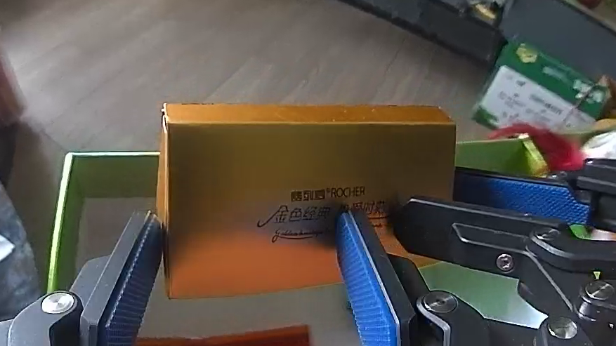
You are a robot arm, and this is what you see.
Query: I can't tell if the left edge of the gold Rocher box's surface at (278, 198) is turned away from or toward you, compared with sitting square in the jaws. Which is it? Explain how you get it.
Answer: Normal (right, down, forward): [0.38, 0.22, -0.90]
Line between the fingertips: [0.99, 0.00, 0.14]
Result: toward
